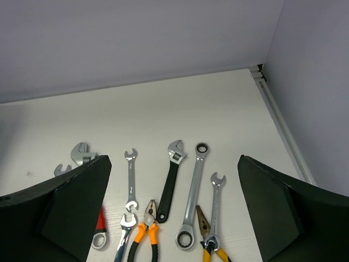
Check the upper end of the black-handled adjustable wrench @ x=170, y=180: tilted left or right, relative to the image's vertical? Right.
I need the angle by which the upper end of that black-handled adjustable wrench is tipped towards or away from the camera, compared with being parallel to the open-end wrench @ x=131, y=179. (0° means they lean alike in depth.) Towards the camera by 4 degrees.
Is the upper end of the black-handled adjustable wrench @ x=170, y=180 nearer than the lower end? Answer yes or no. No.
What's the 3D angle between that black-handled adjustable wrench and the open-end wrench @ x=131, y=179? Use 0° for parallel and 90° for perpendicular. 19 degrees.
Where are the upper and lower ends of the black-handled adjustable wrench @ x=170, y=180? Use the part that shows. x=179, y=139 and x=161, y=223
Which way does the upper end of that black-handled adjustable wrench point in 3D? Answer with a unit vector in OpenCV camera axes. (0.20, -0.83, 0.52)
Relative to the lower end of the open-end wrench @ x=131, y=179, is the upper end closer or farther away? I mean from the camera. Farther away.
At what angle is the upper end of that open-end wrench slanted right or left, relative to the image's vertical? Left by 1 degree.
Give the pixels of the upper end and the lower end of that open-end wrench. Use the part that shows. x=131, y=148 and x=132, y=212
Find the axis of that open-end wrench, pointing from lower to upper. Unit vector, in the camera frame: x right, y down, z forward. (-0.12, -0.81, 0.57)
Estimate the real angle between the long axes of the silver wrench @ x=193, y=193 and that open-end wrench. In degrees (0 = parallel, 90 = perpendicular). 21 degrees.
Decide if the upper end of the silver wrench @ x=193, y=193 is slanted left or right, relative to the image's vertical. Right.
